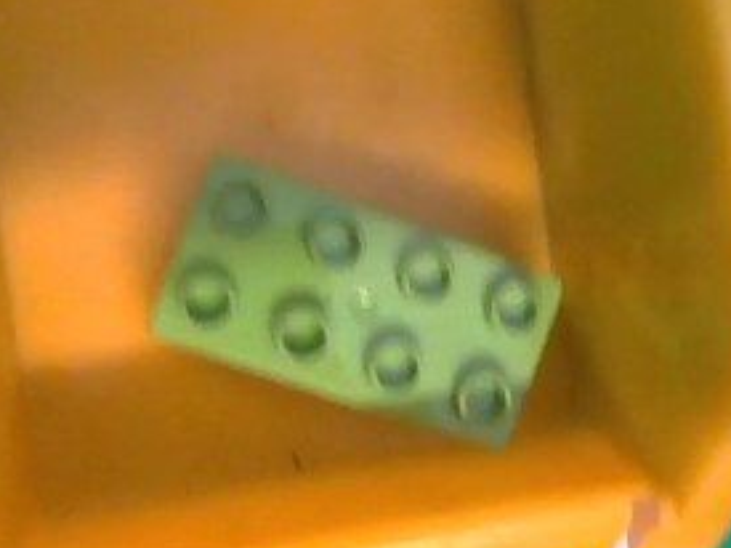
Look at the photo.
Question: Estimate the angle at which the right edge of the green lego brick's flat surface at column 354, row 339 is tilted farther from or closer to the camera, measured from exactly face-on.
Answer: Farther by 7 degrees

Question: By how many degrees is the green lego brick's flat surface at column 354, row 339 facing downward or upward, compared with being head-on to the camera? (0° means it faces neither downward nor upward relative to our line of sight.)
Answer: Up by 1 degree

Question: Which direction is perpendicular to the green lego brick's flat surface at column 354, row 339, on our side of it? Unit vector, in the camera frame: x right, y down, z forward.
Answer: (0.12, -0.08, -0.99)

